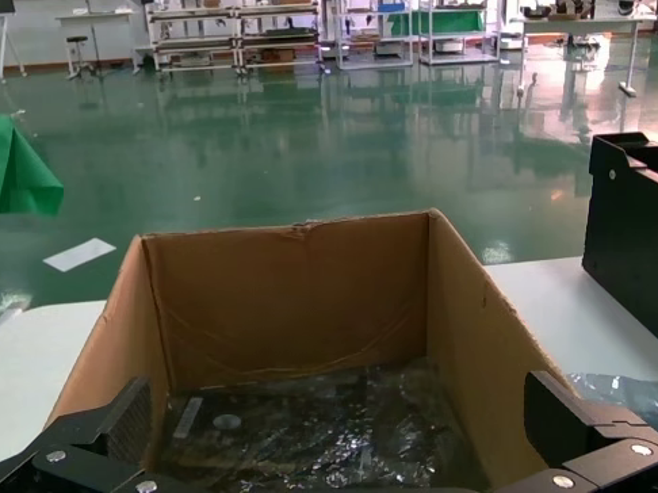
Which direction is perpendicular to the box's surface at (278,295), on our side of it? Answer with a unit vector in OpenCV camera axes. (0.10, 0.41, -0.91)
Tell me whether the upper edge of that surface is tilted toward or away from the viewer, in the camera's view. Toward.
